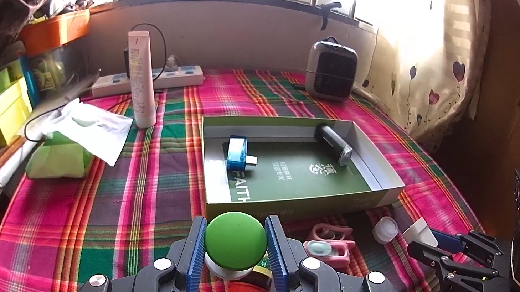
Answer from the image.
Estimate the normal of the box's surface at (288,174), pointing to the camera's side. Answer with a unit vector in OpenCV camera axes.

[0.16, -0.79, -0.59]

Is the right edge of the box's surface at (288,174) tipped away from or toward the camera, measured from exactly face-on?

Away from the camera

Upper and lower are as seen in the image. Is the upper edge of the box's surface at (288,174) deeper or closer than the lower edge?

Deeper

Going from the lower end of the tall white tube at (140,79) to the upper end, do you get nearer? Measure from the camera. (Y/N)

Y

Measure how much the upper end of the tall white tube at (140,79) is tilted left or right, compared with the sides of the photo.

Left by 3°

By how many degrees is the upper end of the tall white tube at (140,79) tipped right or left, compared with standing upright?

Right by 3°

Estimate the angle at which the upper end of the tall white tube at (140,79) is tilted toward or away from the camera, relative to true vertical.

Away from the camera by 3°

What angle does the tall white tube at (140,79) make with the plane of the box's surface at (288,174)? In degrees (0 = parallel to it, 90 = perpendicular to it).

85°

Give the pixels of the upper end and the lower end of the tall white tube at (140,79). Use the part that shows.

(139,30) and (145,128)

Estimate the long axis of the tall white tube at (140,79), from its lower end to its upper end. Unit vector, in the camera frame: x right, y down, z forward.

[0.16, -0.84, -0.52]

